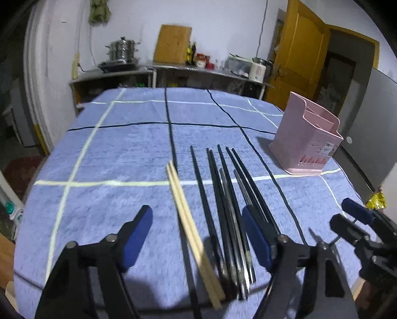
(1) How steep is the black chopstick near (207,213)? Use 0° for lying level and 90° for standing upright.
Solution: 1°
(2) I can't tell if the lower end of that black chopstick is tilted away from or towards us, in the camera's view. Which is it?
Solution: towards
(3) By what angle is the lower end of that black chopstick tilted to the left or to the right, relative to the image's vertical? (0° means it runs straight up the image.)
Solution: right by 14°
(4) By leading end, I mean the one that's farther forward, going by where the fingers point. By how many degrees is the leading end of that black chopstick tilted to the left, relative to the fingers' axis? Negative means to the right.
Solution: 11
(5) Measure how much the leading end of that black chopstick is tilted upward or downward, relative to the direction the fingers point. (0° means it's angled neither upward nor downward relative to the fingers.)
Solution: up by 29°
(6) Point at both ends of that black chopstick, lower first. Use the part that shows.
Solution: (224,280) and (190,145)
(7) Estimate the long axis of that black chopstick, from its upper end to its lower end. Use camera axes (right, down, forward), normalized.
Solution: x=0.19, y=0.66, z=-0.73
